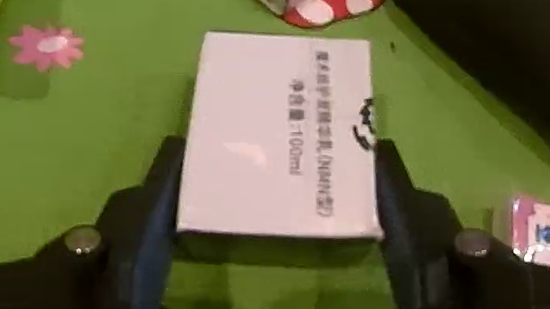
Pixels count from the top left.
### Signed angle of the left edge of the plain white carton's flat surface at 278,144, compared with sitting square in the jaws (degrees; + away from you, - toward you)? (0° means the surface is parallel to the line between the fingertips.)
-2

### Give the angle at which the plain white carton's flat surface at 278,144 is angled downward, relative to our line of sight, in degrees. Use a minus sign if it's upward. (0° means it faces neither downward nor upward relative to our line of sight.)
-25

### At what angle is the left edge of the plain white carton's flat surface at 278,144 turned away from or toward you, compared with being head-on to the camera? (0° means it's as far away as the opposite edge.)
3° toward me

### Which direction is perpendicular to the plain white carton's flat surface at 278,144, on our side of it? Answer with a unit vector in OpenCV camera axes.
x=0.05, y=-0.40, z=-0.92

